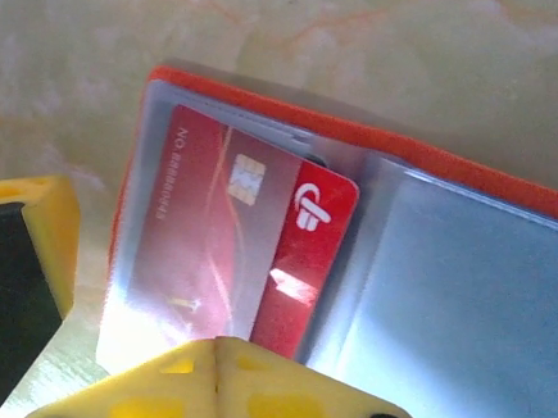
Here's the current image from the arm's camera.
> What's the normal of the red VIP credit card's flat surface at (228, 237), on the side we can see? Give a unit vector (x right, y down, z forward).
[-0.50, 0.16, -0.85]
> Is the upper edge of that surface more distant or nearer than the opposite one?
Nearer.
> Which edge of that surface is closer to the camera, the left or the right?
Right.
